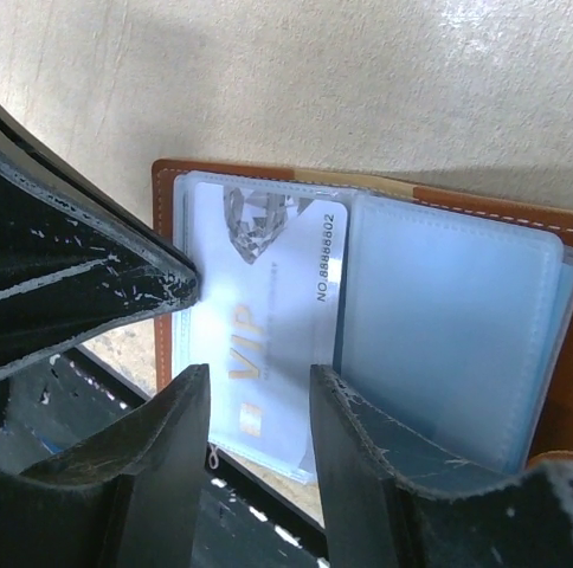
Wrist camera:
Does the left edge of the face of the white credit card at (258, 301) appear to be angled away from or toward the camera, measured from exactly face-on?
Away
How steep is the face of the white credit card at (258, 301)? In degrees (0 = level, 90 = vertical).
1 degree
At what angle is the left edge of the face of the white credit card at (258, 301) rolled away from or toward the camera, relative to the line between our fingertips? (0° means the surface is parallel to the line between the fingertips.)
Away by 36 degrees
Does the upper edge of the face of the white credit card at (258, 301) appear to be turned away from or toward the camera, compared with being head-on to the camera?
Toward
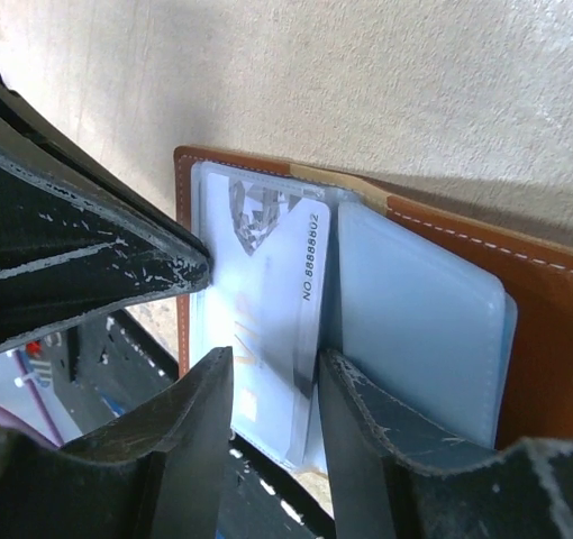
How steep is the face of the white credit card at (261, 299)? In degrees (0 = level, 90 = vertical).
2 degrees
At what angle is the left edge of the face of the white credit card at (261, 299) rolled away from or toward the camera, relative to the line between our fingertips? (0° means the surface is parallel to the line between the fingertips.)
Away by 47 degrees
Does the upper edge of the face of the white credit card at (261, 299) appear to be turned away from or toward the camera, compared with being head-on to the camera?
Toward
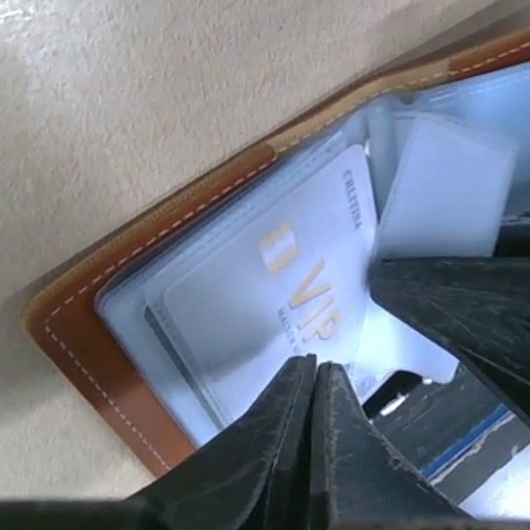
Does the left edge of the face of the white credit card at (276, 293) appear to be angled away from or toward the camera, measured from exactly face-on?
Toward
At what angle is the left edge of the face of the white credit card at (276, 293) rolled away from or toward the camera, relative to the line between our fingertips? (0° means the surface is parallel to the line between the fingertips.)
Toward by 40 degrees
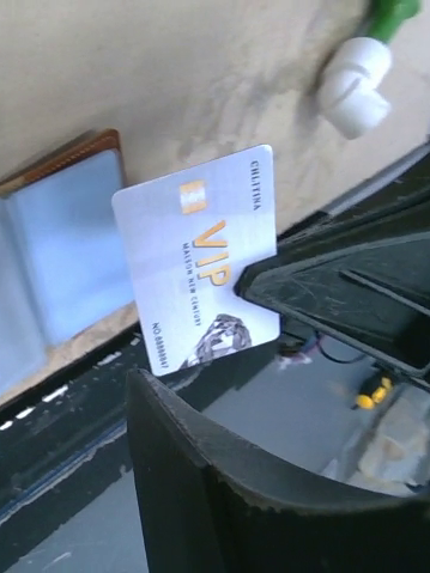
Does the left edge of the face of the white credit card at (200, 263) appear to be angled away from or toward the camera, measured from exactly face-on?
Toward
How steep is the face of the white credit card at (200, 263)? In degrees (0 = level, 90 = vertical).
29 degrees
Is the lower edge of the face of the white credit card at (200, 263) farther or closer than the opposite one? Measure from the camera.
Farther
